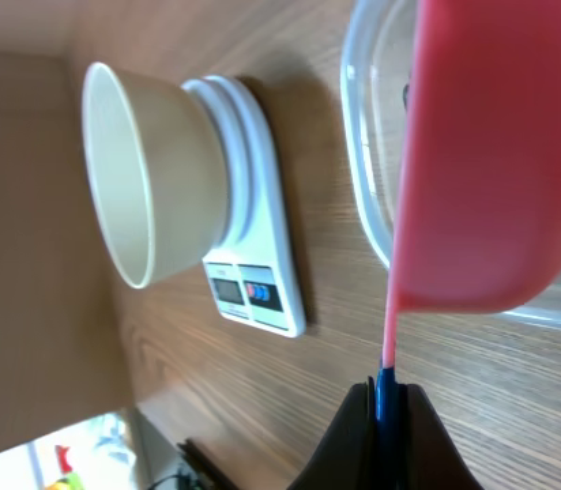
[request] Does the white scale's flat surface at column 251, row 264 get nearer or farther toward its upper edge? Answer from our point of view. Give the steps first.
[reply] Normal (right, down, forward): [-0.84, 0.29, -0.47]
Result: Nearer
